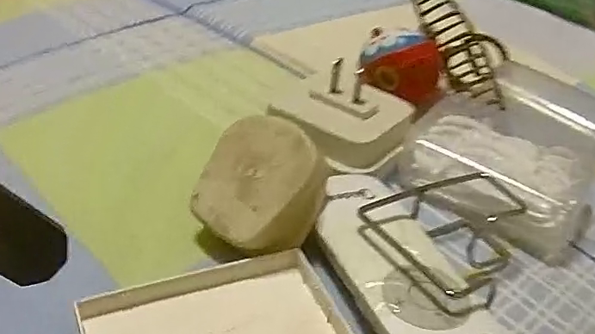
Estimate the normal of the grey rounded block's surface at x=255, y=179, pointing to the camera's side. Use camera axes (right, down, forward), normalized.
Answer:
[-0.34, -0.41, -0.85]
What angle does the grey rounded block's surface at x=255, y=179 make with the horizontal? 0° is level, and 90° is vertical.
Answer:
39 degrees
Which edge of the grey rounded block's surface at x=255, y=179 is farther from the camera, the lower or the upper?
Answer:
the upper edge
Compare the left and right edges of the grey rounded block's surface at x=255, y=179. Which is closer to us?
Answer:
the right edge
